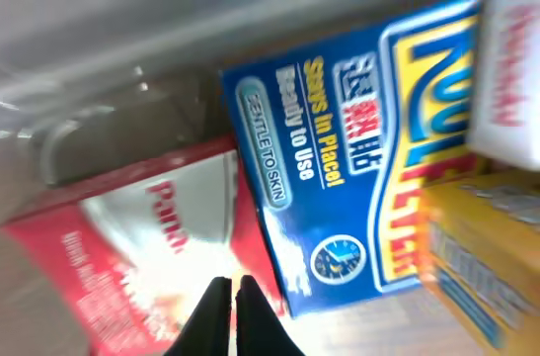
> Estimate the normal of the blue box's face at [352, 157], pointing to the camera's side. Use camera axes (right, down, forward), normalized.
[0.16, 0.33, -0.93]
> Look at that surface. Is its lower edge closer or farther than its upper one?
farther
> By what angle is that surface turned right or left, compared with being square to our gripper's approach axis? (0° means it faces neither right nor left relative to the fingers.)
right by 2°
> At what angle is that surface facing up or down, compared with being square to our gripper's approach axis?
up by 7°
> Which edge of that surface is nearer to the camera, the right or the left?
the left edge
